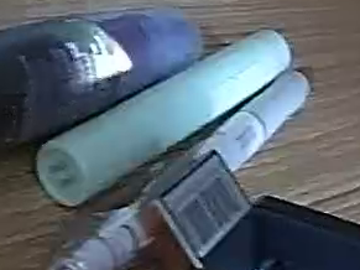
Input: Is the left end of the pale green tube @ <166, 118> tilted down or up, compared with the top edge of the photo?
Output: down
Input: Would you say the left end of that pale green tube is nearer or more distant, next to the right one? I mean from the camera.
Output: nearer
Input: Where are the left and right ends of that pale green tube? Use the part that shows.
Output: <40, 187> and <289, 46>
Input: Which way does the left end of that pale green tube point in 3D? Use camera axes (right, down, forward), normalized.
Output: (-0.54, 0.31, -0.79)
